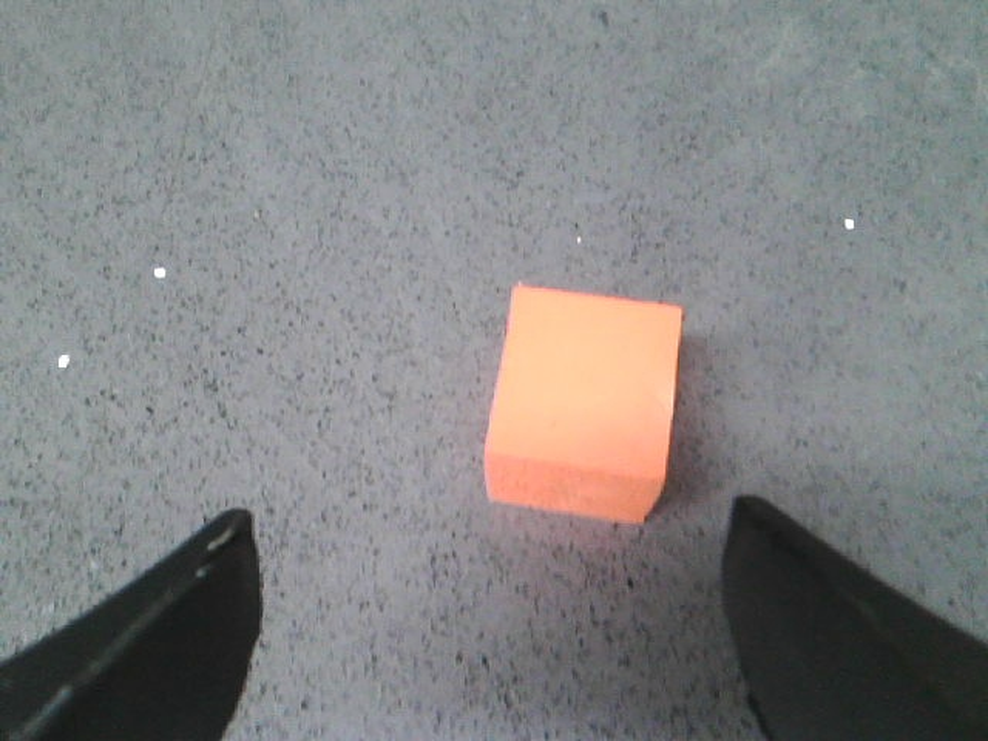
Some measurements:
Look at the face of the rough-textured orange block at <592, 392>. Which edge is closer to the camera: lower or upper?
The lower edge.
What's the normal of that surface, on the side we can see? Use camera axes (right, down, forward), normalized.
x=-0.02, y=-0.41, z=-0.91
